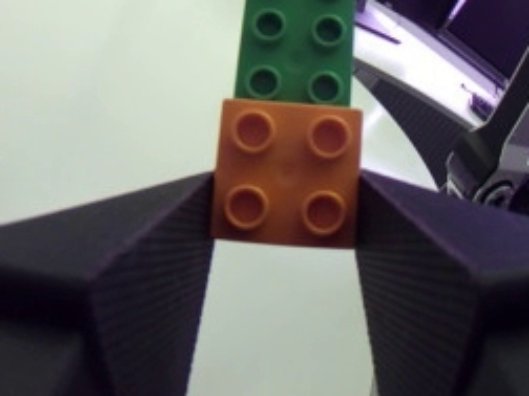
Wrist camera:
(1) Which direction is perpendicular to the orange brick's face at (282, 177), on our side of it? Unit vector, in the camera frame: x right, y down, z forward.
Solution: x=0.00, y=0.12, z=-0.99
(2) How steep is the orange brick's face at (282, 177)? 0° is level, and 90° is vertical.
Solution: 62°
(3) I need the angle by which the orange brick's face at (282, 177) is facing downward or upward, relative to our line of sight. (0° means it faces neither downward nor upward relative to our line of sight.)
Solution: Downward by 4°
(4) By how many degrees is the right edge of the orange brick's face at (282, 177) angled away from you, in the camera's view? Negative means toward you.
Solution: 2
